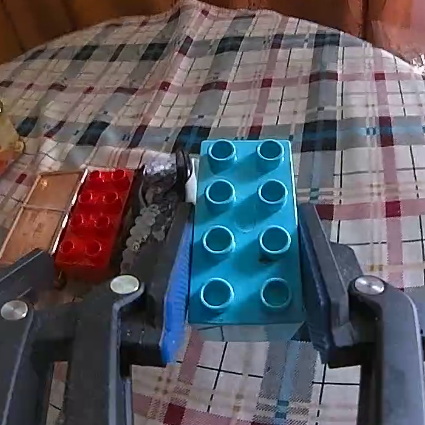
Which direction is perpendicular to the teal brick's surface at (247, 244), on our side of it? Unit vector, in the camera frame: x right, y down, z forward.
(-0.11, -0.42, -0.90)
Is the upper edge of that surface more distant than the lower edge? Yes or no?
yes
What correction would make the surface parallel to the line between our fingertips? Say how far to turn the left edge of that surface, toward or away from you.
turn it 2° toward me
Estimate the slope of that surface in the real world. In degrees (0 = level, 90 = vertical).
15°
